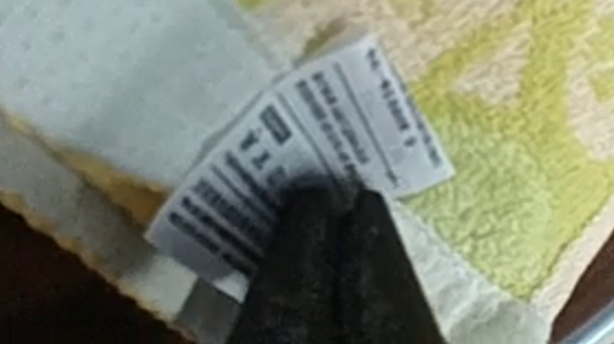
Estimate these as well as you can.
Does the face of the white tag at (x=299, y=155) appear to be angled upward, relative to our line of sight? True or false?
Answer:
False.
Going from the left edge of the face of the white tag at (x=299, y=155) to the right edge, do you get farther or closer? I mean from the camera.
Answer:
Farther.
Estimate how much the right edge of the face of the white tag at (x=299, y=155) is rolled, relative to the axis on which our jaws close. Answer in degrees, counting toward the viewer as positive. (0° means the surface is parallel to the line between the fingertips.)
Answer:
-32
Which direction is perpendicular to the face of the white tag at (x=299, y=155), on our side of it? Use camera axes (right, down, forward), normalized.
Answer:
(0.50, 0.47, -0.73)
